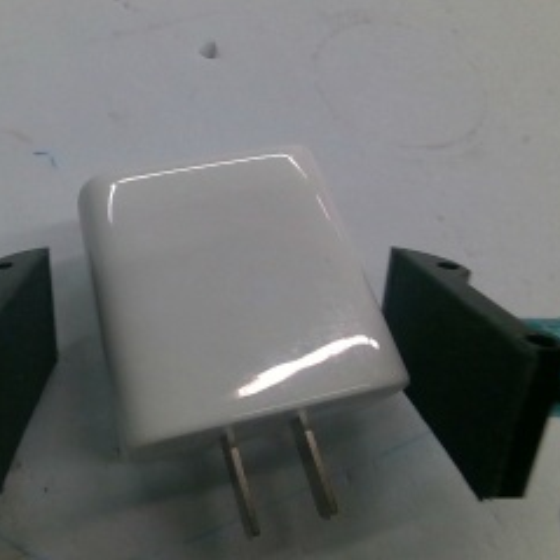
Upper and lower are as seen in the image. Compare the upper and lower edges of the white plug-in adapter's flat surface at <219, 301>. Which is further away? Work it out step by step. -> Normal (right, down, forward): x=0.24, y=-0.41, z=-0.88
Result: upper
